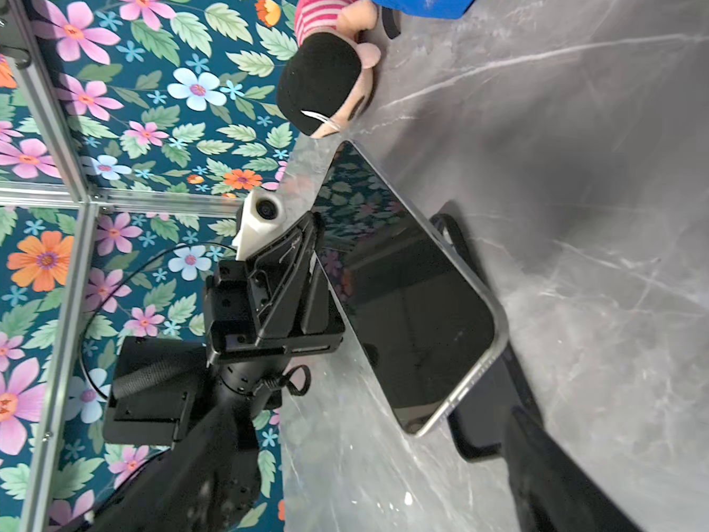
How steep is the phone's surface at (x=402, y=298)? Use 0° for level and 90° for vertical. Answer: 14°
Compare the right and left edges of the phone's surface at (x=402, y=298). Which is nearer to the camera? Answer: right
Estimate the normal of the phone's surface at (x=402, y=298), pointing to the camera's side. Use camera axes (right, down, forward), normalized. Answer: (-0.80, -0.09, -0.60)
